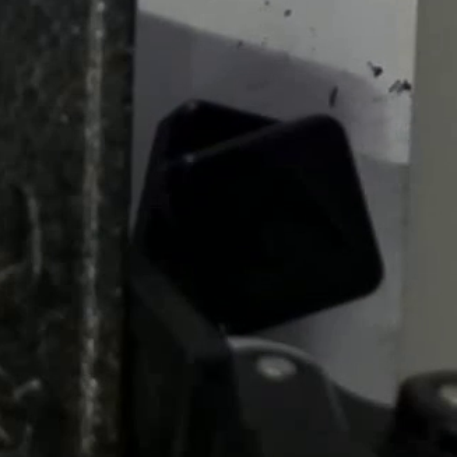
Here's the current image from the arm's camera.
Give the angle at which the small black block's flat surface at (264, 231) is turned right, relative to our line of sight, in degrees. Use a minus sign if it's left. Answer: 34
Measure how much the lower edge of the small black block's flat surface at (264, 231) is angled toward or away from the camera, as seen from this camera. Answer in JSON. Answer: {"direction": "away", "degrees": 1}
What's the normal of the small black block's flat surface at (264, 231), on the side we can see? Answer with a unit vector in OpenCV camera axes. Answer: [0.53, 0.01, -0.85]
